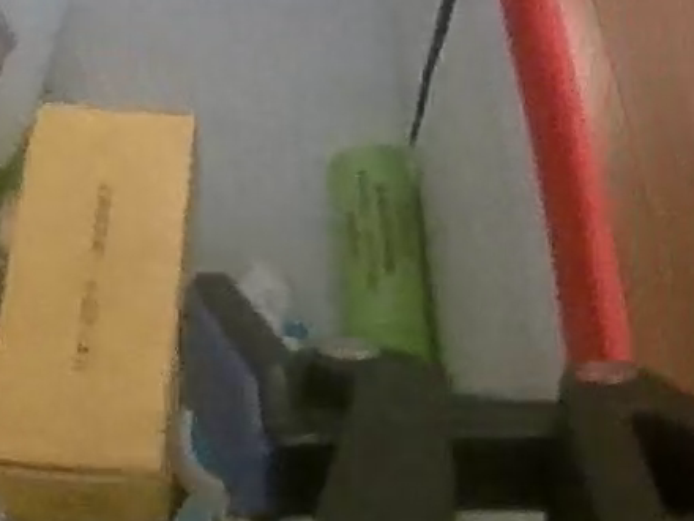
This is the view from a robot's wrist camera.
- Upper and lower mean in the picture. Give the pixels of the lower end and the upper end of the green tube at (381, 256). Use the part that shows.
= (394, 367) and (366, 145)
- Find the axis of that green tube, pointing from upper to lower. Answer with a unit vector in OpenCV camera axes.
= x=0.11, y=0.89, z=-0.45
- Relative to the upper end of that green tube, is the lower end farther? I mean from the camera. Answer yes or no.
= no
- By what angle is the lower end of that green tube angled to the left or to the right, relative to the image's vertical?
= 7° right
